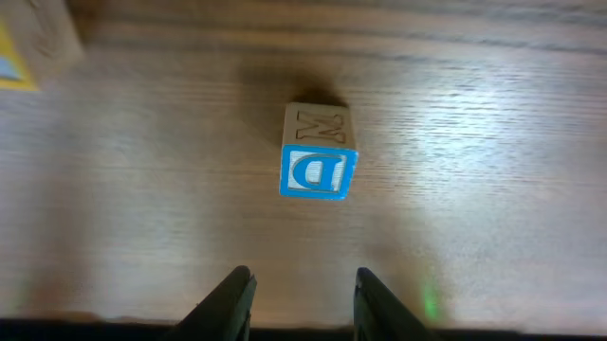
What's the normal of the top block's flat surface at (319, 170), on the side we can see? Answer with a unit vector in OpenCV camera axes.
(-0.02, 0.68, -0.73)
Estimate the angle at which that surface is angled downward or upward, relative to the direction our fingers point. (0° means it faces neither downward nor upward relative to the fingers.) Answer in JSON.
{"direction": "down", "degrees": 18}
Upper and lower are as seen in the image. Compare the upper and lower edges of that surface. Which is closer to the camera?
the upper edge
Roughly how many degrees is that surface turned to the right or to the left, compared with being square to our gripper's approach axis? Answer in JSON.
{"direction": "left", "degrees": 1}
